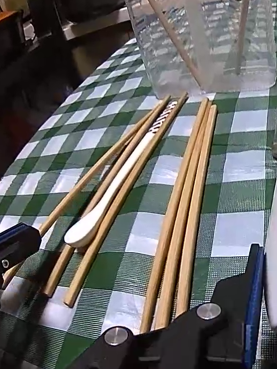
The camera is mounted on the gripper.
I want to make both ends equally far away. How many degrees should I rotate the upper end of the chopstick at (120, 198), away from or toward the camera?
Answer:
turn it toward the camera by 35°
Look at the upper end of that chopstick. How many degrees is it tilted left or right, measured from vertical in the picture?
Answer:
right by 30°
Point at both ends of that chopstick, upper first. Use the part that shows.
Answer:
(186, 96) and (67, 305)
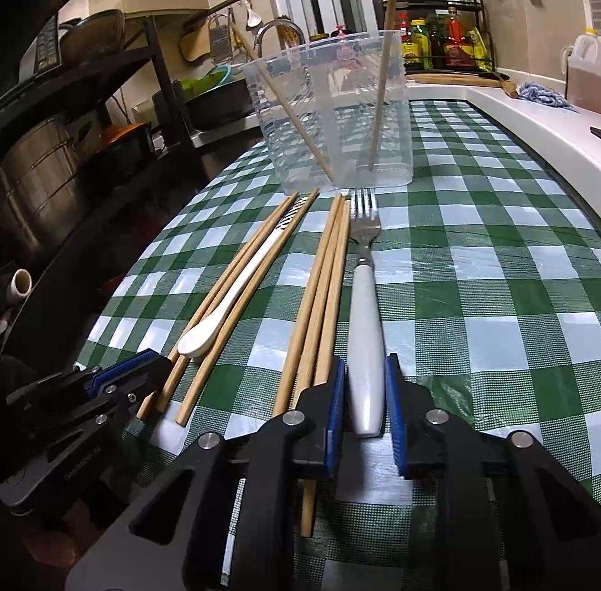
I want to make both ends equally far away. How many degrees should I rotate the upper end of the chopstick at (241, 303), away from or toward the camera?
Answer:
turn it toward the camera by 35°
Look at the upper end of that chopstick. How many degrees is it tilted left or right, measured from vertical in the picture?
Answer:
right by 31°
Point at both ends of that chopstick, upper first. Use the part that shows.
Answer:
(318, 190) and (179, 424)
